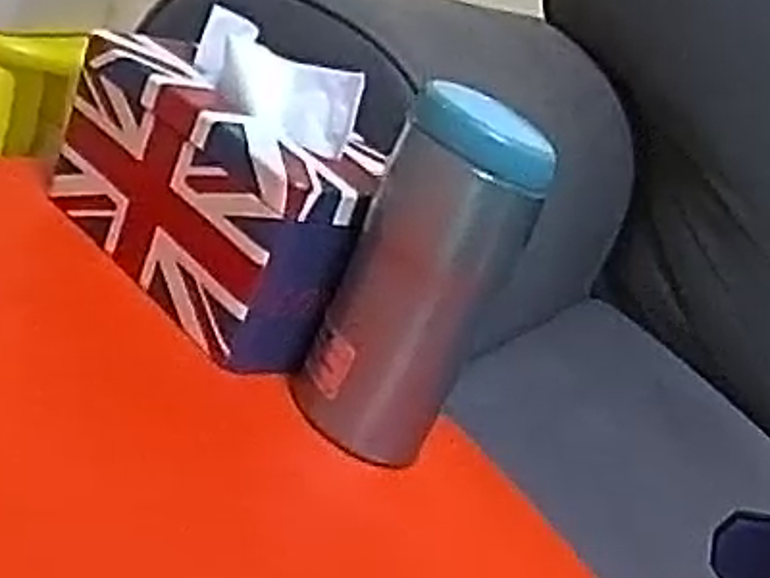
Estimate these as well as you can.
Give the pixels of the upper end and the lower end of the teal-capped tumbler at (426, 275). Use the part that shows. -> (500, 101) and (341, 447)
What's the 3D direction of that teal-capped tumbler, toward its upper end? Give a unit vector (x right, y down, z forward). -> x=0.44, y=-0.84, z=-0.32
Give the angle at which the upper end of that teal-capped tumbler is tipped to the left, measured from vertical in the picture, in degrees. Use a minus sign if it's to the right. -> -25
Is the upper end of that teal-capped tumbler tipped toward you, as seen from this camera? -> Yes
